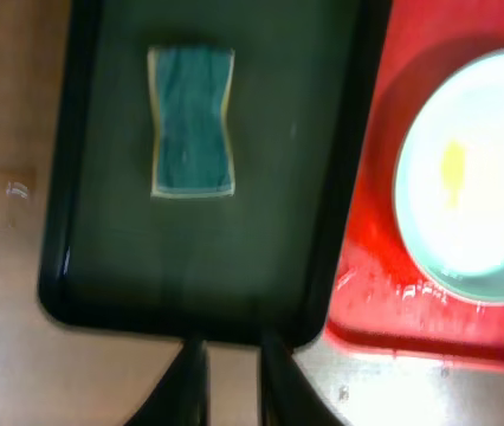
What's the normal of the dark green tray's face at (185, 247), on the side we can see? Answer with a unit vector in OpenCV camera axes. (0.17, 0.14, -0.98)
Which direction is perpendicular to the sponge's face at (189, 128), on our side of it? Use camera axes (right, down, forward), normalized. (0.16, 0.13, -0.98)
